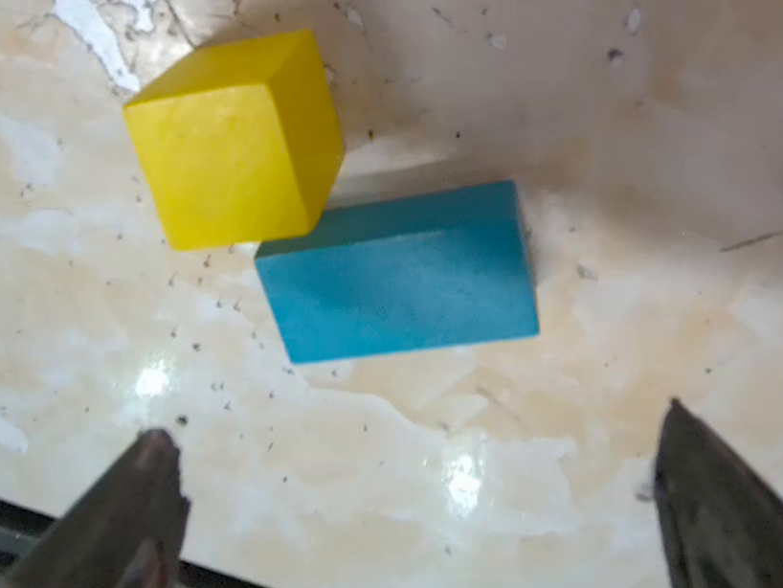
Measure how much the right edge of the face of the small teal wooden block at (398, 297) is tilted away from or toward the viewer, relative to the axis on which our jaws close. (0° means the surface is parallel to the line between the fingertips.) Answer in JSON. {"direction": "toward", "degrees": 6}
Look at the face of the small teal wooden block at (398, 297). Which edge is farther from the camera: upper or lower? Lower.
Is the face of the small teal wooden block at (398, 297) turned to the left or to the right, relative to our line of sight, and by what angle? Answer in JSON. {"direction": "left", "degrees": 11}
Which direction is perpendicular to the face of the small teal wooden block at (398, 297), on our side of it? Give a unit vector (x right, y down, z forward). x=-0.16, y=0.60, z=-0.79
